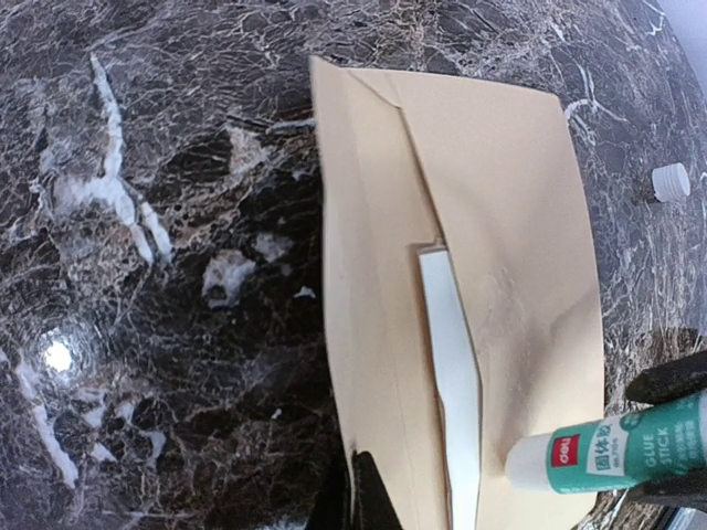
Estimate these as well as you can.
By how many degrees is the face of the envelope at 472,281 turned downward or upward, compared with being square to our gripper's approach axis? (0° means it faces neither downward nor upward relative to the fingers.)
29 deg up
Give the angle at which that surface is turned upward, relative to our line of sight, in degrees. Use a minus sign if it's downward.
4
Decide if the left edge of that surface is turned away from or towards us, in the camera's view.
Towards
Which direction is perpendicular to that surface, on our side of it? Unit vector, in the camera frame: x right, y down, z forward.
x=0.38, y=-0.09, z=-0.92
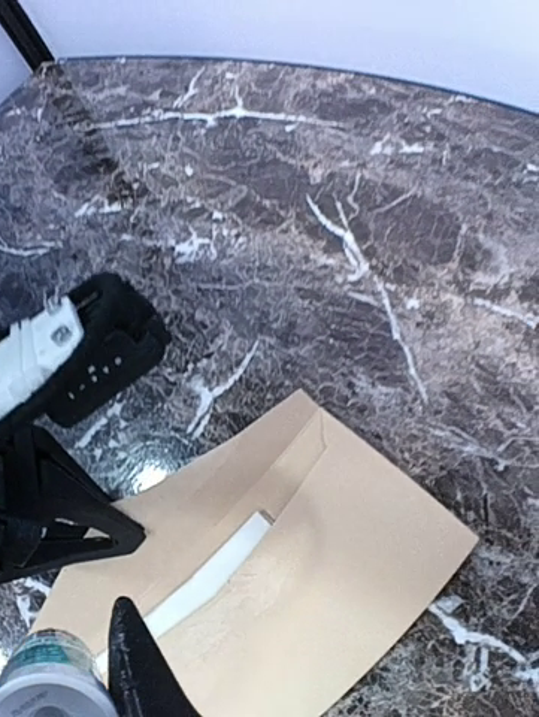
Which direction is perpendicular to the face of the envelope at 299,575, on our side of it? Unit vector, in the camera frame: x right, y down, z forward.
x=-0.10, y=-0.48, z=-0.87
